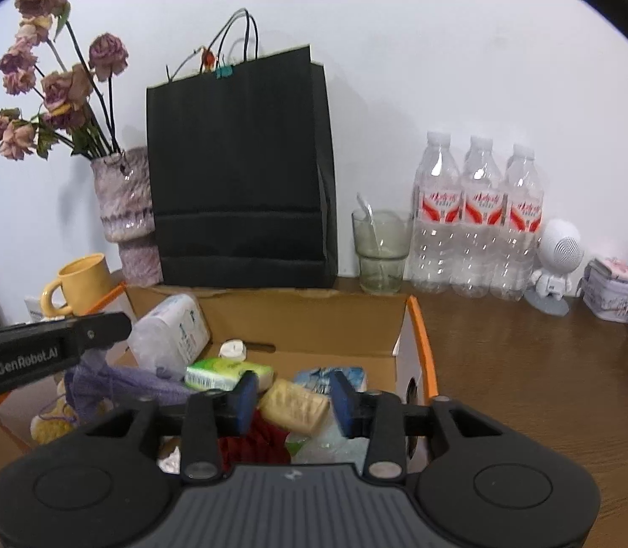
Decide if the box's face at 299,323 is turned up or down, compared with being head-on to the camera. down
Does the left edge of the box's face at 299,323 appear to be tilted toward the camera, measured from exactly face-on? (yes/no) no
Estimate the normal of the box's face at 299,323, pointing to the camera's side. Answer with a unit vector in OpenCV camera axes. x=-0.16, y=0.40, z=-0.90
